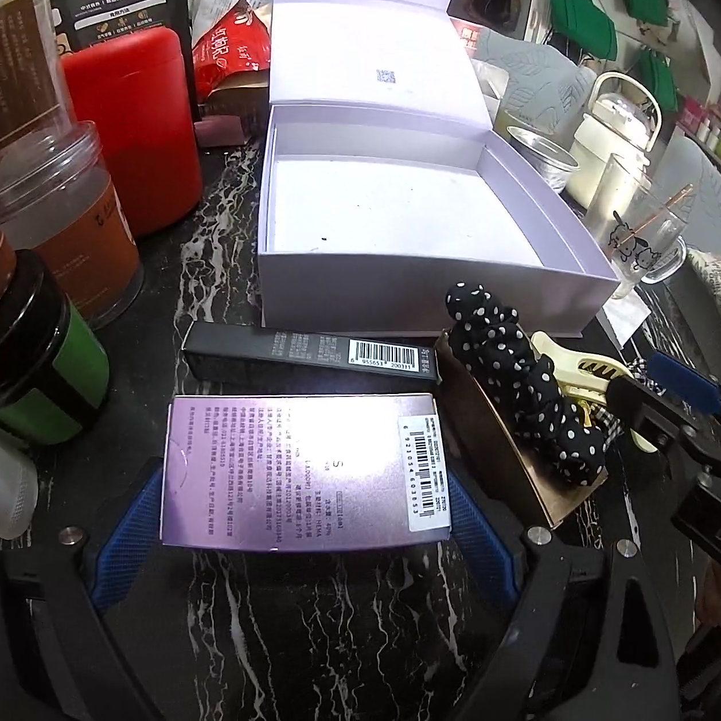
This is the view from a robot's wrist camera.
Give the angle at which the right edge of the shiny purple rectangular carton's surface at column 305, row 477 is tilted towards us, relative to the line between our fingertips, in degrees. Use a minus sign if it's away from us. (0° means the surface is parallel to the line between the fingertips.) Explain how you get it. Normal (right, down, forward): x=0.15, y=-0.47, z=-0.87
Line between the fingertips: x=0.98, y=0.01, z=0.18
Result: 1
